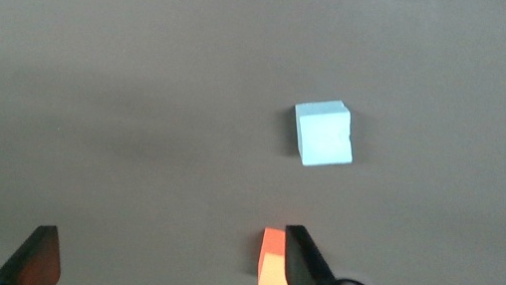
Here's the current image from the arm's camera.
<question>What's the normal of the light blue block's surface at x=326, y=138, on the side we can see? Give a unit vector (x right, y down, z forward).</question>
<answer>x=0.00, y=0.27, z=-0.96</answer>
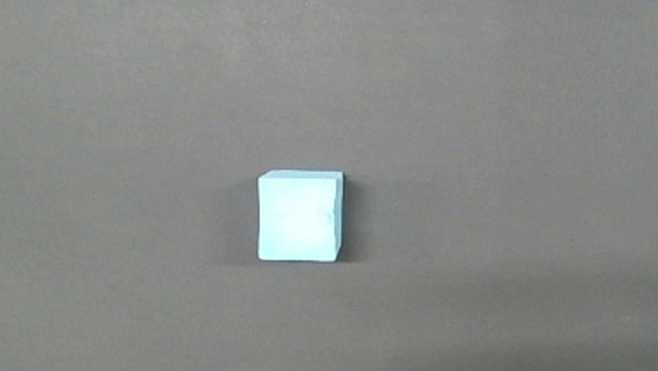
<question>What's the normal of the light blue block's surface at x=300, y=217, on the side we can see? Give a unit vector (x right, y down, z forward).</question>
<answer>x=-0.11, y=0.10, z=-0.99</answer>
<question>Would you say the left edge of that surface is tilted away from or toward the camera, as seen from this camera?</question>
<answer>Away from the camera.</answer>
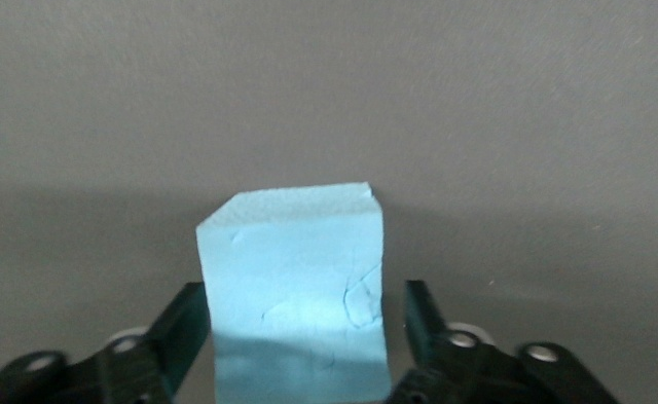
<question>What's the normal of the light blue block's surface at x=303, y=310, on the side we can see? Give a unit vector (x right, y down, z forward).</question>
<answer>x=-0.01, y=0.18, z=-0.98</answer>
